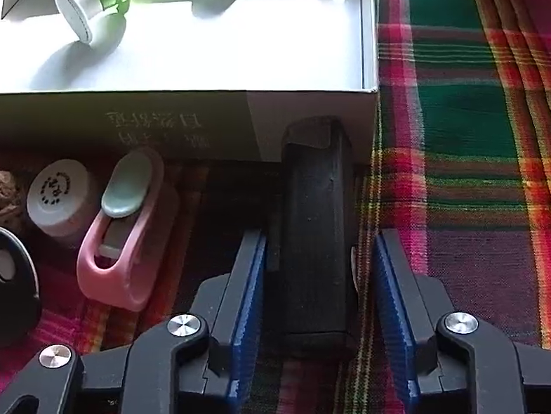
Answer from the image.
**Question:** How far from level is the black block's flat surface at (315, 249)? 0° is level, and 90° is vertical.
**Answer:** 6°

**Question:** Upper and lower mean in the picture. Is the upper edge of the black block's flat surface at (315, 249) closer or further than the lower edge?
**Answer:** Further

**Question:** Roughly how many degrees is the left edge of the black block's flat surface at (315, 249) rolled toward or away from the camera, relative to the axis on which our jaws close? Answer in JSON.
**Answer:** {"direction": "away", "degrees": 7}

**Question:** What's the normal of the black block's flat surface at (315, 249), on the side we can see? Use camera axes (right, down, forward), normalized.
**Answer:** x=-0.21, y=-0.42, z=-0.88

